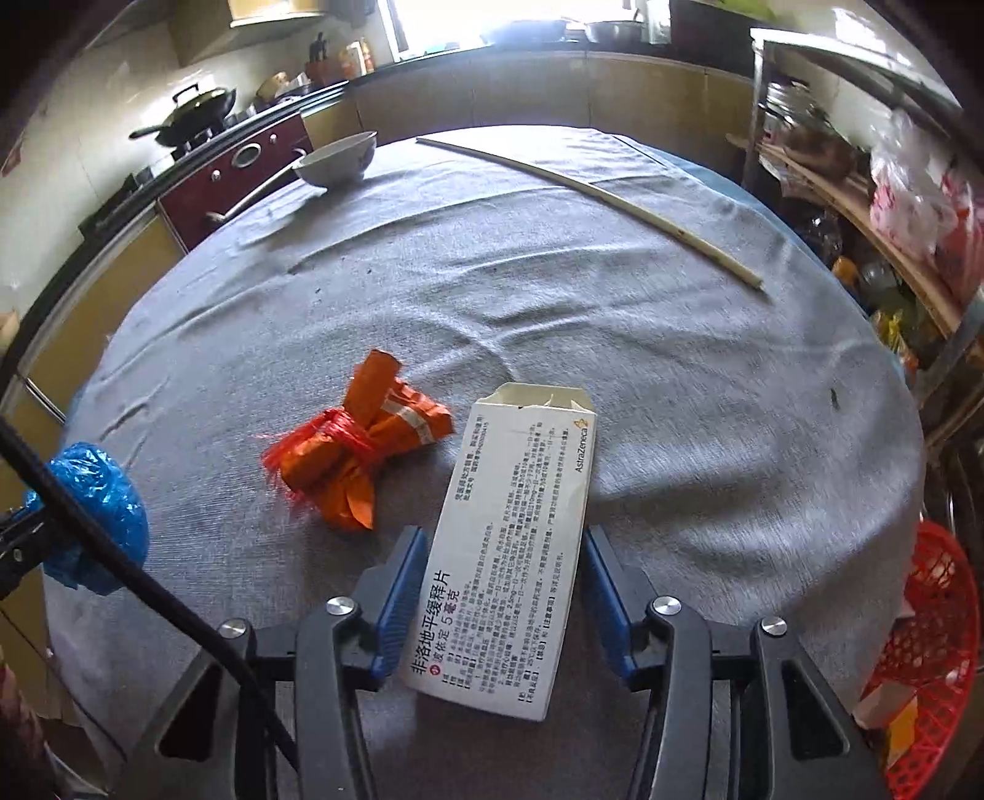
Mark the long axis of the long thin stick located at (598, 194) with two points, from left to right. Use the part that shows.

(414, 140) and (766, 289)

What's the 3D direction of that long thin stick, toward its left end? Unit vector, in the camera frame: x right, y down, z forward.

x=-0.52, y=-0.63, z=0.58

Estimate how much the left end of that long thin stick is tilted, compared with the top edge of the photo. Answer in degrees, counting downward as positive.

-23

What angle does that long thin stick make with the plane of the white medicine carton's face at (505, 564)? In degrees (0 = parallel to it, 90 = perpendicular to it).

2°

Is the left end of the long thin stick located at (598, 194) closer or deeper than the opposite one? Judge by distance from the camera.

Deeper

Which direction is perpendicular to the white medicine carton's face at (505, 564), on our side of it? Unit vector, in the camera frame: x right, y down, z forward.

x=-0.19, y=-0.55, z=-0.82

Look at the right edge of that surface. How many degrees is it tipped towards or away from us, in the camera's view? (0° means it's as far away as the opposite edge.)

Towards us by 9°

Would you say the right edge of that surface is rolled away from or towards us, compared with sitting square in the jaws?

Towards us

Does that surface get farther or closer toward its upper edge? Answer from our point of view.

Farther

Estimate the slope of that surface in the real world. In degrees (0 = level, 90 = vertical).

4°

